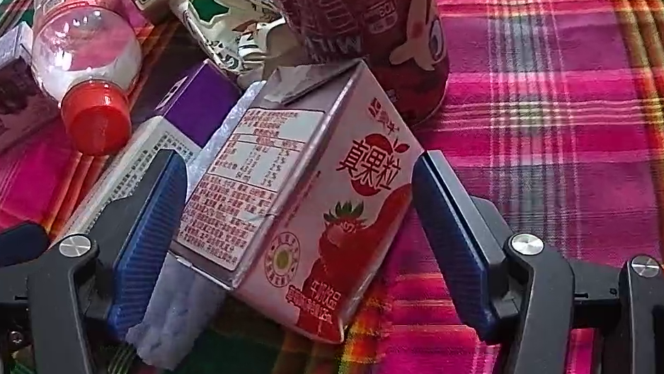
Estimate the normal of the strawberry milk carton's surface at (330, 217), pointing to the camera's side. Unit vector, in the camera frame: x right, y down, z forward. (0.67, 0.16, -0.72)
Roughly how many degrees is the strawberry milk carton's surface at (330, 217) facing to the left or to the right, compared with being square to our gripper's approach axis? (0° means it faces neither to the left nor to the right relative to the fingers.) 39° right
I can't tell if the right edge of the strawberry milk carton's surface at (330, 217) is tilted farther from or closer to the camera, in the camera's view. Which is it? farther
